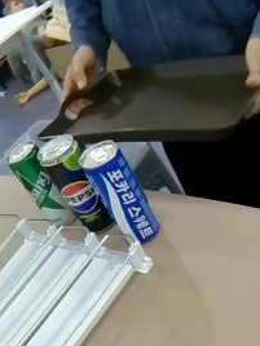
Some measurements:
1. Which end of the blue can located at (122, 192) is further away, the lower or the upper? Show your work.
Ends: lower (151, 240); upper (91, 144)
Axis, upper to lower (right, down, forward): (0.47, 0.78, 0.42)
Result: the lower end
